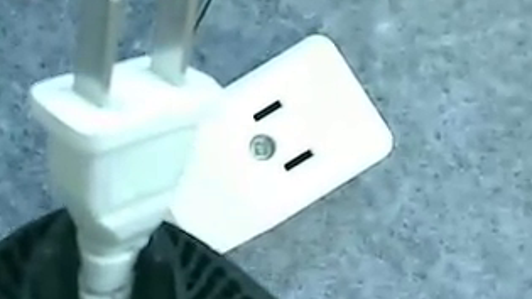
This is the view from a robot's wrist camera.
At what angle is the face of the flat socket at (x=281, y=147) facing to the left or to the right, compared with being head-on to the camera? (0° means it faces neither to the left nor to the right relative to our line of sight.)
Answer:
12 deg right.
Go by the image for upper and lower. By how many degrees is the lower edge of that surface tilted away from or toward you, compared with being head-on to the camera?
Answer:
6 deg toward.
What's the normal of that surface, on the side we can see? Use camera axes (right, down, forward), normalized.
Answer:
[0.19, -0.10, -0.98]
